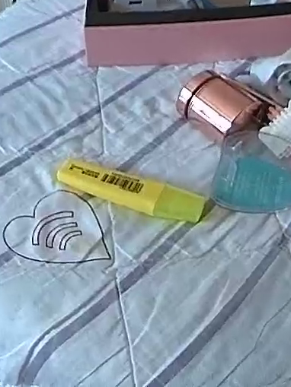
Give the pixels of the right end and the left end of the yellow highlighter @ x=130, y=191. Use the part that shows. x=203, y=211 and x=58, y=165
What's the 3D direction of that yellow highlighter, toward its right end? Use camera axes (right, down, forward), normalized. x=0.92, y=0.31, z=-0.23
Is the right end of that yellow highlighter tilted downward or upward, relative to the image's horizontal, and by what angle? 18 deg downward
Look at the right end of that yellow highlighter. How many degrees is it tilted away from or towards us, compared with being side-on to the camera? 16 deg towards us
